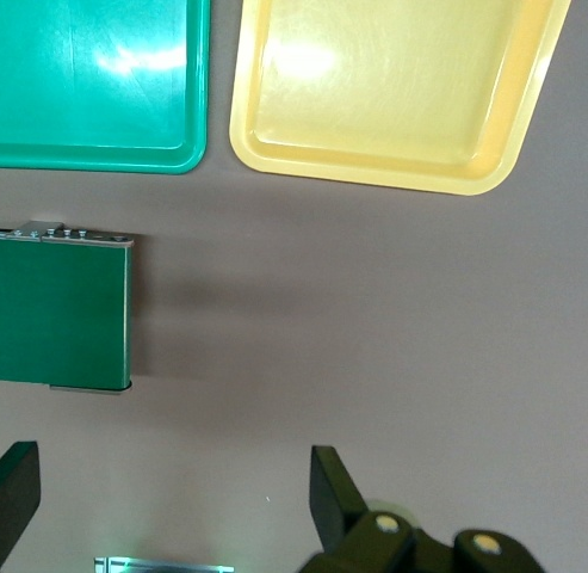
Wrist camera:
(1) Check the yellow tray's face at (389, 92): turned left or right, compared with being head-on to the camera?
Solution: Right
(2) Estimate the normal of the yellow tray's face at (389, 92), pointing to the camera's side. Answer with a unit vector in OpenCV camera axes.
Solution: x=0.13, y=0.35, z=-0.93
